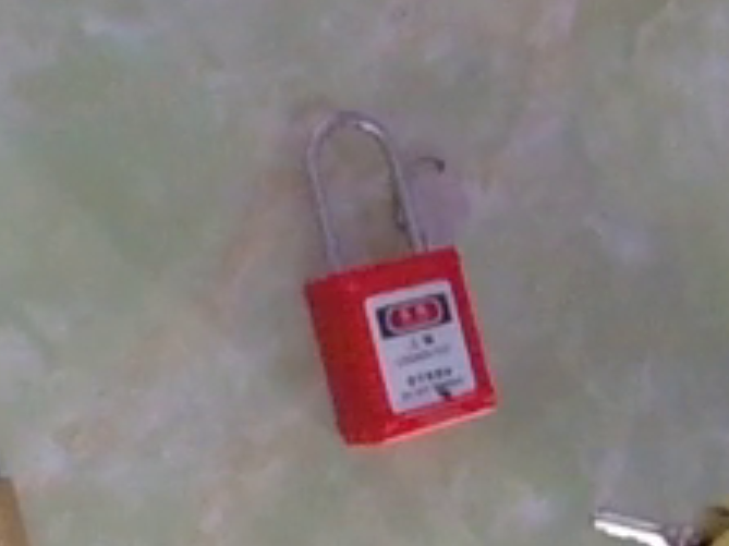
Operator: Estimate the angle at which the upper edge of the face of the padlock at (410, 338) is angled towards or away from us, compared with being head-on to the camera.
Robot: 8° away from us
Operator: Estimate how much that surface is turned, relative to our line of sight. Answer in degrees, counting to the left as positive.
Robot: -32
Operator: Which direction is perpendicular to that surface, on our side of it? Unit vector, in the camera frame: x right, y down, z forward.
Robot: [0.50, -0.16, -0.85]
